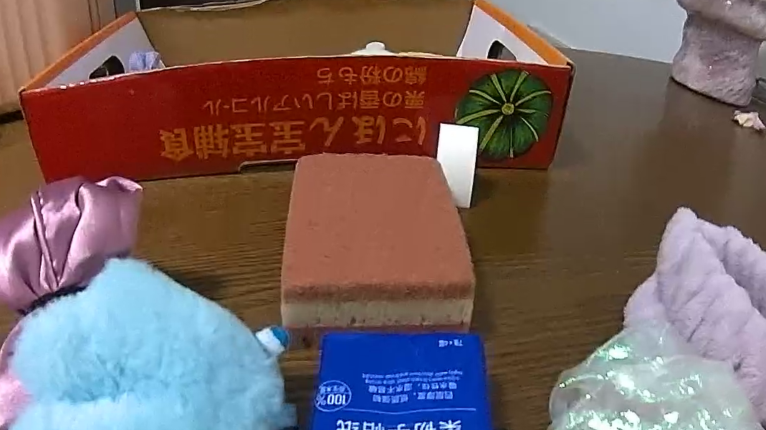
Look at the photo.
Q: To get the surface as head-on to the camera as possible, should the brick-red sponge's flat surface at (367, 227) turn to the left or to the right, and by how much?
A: turn it 2° to the left
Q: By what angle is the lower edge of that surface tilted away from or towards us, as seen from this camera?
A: 54° towards us
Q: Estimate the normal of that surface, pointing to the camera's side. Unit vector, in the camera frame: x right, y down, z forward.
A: [0.04, -0.83, -0.56]
